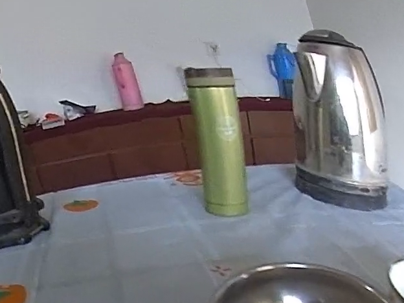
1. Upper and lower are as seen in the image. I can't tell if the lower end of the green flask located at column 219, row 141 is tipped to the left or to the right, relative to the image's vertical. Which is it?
right
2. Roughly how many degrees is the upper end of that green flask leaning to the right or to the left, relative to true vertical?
1° left
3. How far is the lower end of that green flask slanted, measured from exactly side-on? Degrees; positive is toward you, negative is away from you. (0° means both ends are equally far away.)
-9
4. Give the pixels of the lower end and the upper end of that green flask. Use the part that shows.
column 228, row 217 and column 204, row 66
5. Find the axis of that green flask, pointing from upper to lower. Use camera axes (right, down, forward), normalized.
x=0.10, y=0.98, z=0.17
